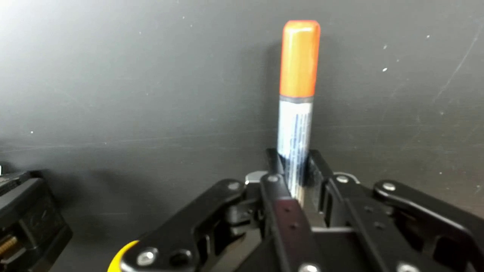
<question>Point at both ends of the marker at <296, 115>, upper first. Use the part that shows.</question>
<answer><302, 20> and <290, 204></answer>
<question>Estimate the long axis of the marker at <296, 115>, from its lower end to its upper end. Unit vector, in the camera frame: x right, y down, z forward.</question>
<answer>(-0.01, -0.94, -0.35)</answer>
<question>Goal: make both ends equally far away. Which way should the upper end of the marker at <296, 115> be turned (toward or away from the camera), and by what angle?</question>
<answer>turn it 18 degrees away from the camera</answer>
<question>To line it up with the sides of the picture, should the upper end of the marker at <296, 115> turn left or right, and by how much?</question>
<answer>turn it 4 degrees left</answer>
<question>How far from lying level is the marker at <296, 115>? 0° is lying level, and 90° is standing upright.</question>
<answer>0 degrees</answer>
